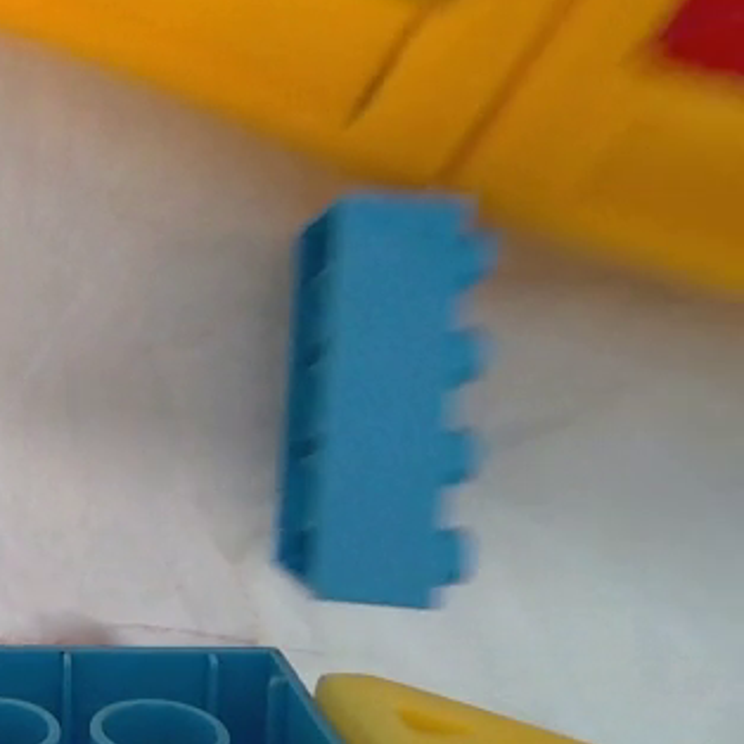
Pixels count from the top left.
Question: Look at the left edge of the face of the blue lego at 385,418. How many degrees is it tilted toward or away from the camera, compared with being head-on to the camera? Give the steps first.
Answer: Normal (right, down, forward): [0.27, -0.05, -0.96]
Result: toward by 16°

